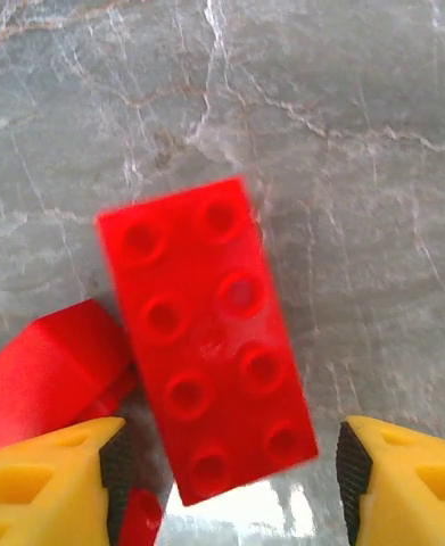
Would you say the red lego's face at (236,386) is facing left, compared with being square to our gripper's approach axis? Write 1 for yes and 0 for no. 0
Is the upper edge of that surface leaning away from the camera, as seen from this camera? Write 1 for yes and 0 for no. 0
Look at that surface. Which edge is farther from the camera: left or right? Right
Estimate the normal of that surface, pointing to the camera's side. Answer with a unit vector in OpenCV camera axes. x=0.31, y=0.10, z=-0.95
